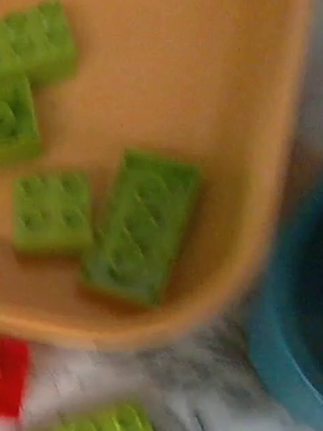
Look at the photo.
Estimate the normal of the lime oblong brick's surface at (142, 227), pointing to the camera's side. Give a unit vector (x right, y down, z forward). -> (0.16, -0.43, -0.89)
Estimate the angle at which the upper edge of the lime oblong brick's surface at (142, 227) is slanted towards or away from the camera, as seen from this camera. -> away by 25 degrees
